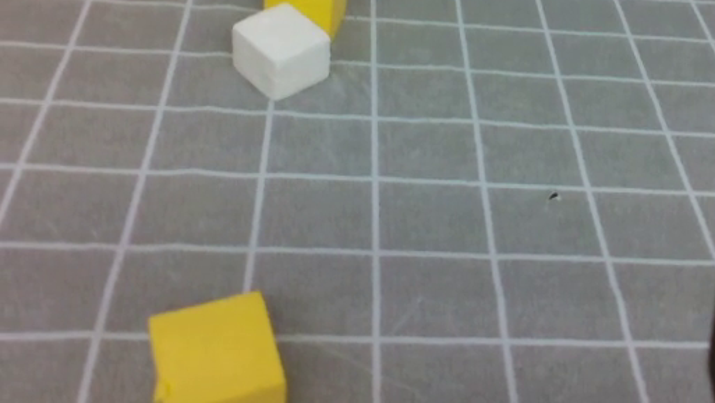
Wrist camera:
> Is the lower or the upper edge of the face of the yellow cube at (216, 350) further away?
the upper edge
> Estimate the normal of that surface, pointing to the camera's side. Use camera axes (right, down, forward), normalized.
(0.09, -0.65, -0.75)
